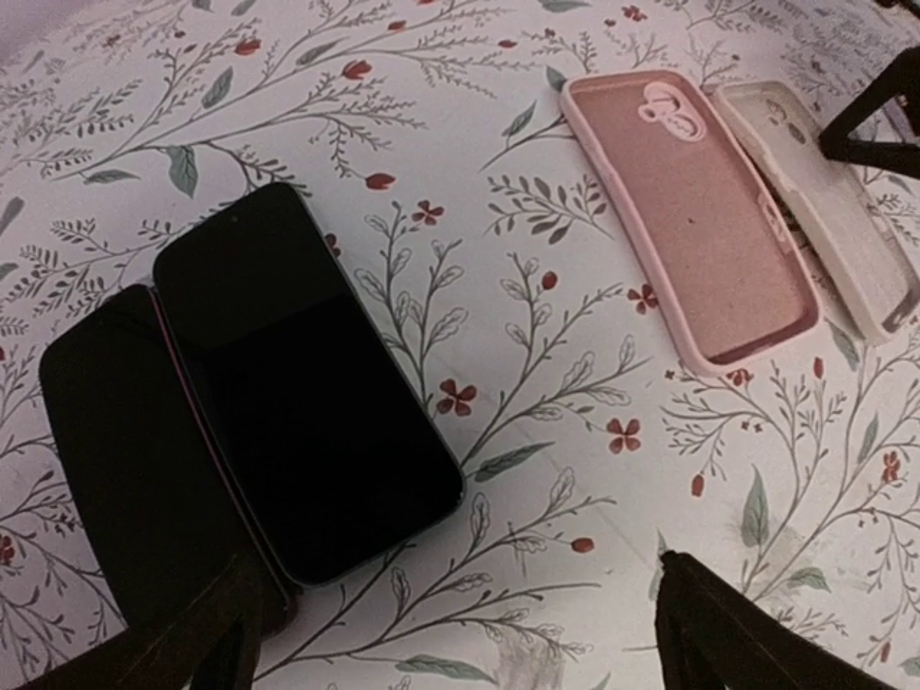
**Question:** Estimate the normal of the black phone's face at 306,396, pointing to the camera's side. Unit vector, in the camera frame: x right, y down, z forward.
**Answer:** [0.02, -0.27, -0.96]

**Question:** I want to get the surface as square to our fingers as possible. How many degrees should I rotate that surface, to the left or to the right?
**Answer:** Turn it 2 degrees to the left.

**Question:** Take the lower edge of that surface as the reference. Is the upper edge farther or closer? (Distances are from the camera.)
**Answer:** Farther.

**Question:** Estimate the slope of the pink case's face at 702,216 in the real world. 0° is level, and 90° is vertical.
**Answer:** 1 degree.

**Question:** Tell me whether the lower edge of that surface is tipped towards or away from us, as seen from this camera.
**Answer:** Towards us.

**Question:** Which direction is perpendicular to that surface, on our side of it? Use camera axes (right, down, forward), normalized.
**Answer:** [0.00, -0.28, -0.96]

